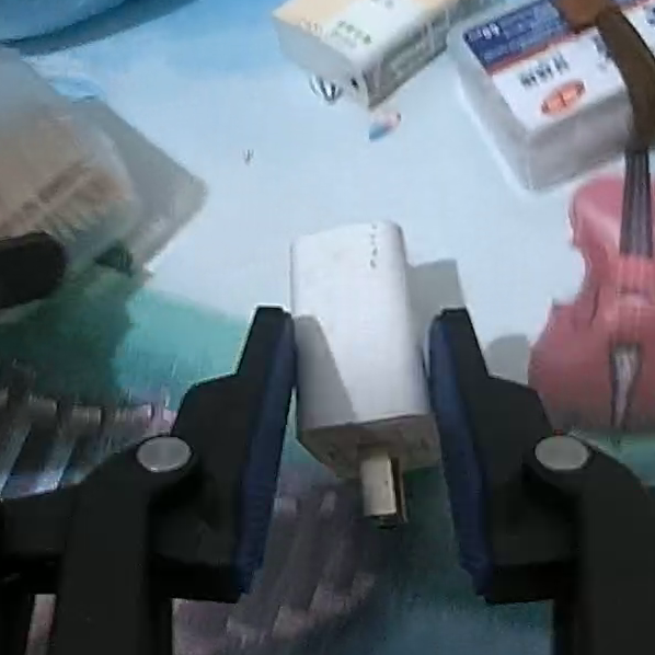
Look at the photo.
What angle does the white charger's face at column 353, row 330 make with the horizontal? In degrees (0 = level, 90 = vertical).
1°
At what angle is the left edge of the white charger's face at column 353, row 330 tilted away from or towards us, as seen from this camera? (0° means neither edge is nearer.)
15° away
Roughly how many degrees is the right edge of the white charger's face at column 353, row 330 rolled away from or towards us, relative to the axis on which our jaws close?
13° towards
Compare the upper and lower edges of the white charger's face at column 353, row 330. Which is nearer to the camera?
lower
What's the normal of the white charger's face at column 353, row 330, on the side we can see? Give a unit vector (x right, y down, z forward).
x=-0.26, y=-0.43, z=-0.87
